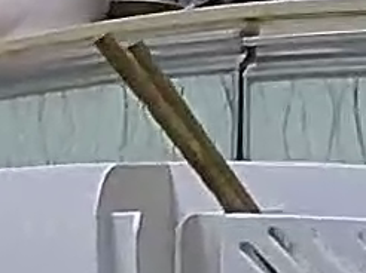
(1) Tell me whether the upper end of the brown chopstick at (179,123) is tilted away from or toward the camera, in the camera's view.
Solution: Toward the camera.
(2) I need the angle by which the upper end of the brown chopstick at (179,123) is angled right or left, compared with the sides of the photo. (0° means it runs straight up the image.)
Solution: 37 degrees left.
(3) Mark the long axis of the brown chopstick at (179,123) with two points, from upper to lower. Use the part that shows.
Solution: (107,31) and (249,217)
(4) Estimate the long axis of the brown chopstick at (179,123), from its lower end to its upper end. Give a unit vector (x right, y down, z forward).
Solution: (-0.57, -0.79, -0.20)
